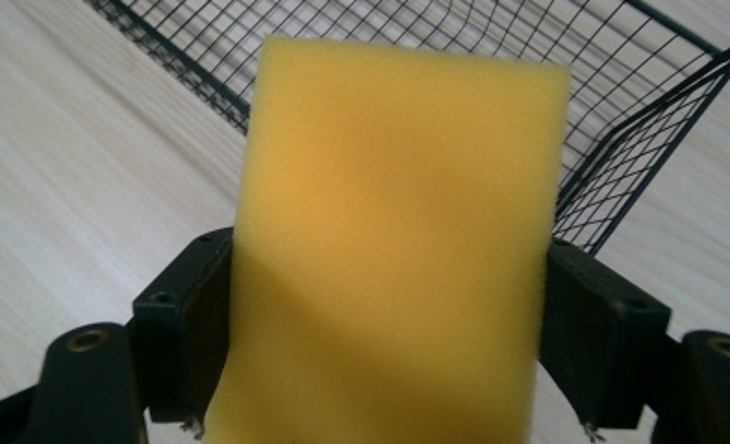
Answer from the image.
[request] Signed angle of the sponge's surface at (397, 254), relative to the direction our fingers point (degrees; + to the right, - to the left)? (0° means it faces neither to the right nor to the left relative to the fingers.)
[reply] -4
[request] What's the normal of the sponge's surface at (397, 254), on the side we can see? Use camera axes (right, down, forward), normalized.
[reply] (0.01, 0.02, -1.00)
